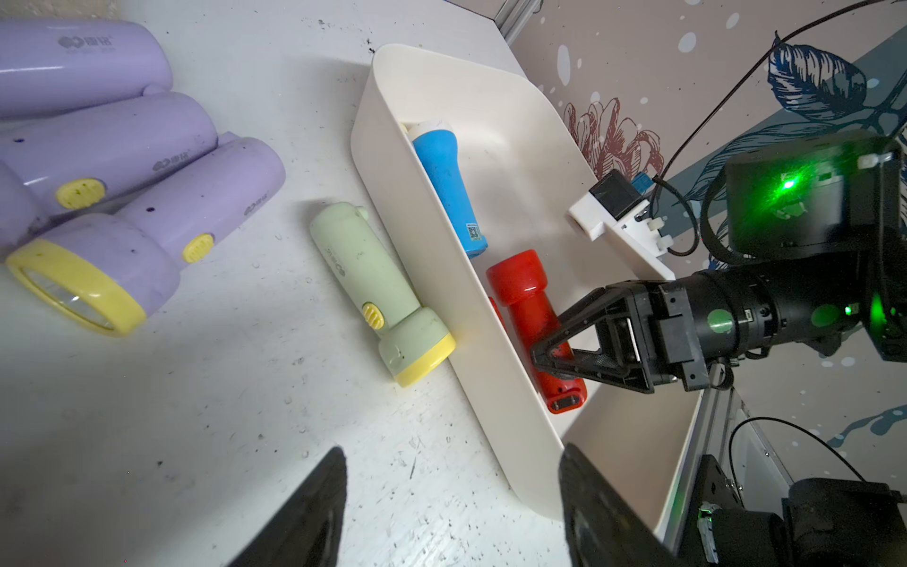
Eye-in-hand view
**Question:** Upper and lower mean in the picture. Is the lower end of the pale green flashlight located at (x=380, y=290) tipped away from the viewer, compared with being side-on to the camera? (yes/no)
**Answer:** No

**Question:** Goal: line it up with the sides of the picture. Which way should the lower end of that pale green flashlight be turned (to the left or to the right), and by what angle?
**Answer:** Turn it 33° to the left

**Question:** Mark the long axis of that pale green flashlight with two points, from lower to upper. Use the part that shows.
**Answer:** (x=432, y=370) and (x=326, y=206)

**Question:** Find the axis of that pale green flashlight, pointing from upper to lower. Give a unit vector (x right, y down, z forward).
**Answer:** x=0.58, y=0.81, z=-0.09

